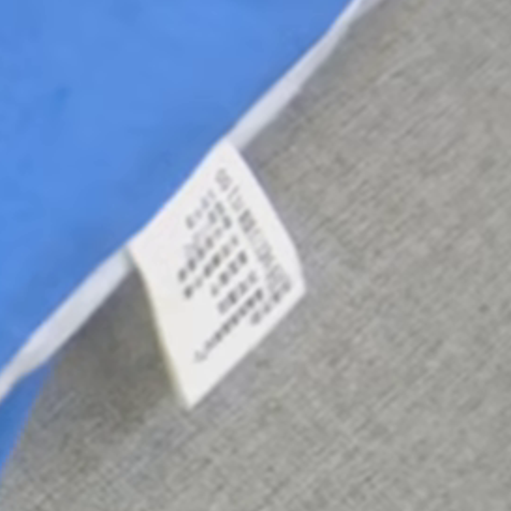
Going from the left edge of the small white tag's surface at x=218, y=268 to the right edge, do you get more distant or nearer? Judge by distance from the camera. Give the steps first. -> Normal (right, down, forward): x=0.79, y=-0.14, z=-0.60
Result: More distant
